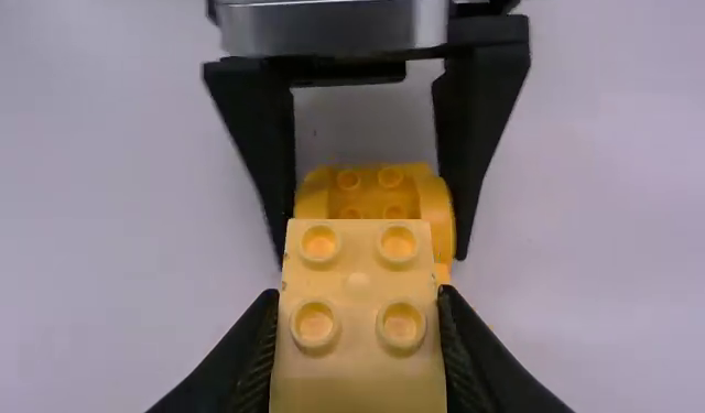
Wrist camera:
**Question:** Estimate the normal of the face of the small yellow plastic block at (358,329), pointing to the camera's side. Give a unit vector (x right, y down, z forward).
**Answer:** x=0.02, y=-0.49, z=-0.87

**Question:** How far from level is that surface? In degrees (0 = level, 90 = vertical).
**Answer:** 5°

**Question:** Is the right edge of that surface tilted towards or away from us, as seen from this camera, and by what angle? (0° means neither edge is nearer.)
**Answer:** 2° away

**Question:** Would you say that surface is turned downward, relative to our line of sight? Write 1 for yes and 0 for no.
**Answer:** 0

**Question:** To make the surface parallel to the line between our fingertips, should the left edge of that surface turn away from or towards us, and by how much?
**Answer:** Turn it 2° away from us

